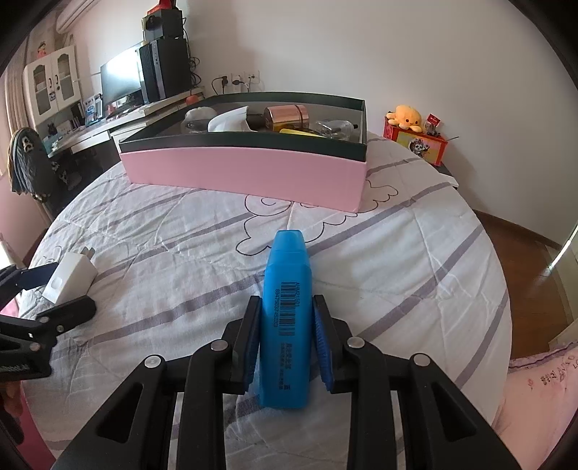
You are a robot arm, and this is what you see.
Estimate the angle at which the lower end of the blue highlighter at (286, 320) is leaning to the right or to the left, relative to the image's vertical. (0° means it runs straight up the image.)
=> left by 2°
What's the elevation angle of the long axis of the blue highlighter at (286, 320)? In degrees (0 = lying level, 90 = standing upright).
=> 14°
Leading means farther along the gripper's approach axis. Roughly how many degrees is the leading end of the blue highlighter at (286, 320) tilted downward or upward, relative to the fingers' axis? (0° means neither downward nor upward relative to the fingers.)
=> up by 46°
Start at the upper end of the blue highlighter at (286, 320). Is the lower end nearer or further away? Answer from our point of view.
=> nearer
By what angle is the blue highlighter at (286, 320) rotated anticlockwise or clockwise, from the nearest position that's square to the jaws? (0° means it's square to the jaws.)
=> clockwise by 3°
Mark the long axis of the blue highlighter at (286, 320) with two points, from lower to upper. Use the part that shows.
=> (283, 408) and (289, 230)
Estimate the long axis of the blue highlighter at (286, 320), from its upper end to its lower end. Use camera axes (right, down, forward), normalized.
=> x=-0.02, y=0.85, z=-0.53
